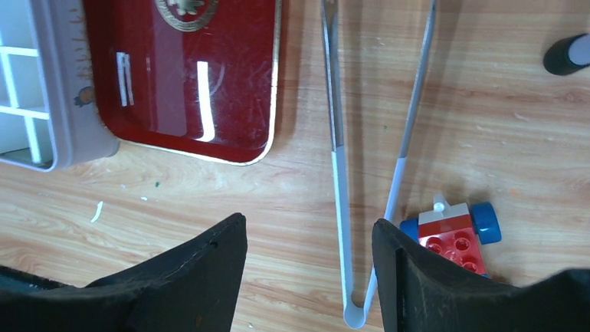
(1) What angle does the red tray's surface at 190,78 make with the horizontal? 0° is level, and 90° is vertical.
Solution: 0°.
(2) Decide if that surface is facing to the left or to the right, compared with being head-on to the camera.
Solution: To the left.
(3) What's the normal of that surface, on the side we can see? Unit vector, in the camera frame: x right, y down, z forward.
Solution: [-0.37, 0.25, -0.90]
